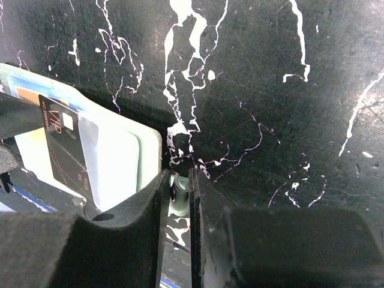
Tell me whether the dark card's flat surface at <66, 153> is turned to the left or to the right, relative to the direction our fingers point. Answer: left
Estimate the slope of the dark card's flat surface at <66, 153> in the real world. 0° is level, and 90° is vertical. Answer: 2°
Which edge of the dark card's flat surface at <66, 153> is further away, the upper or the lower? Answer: lower
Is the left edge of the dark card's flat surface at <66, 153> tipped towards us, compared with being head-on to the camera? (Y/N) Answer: N
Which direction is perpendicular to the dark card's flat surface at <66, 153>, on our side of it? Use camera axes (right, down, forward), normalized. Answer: [-0.44, 0.44, -0.78]
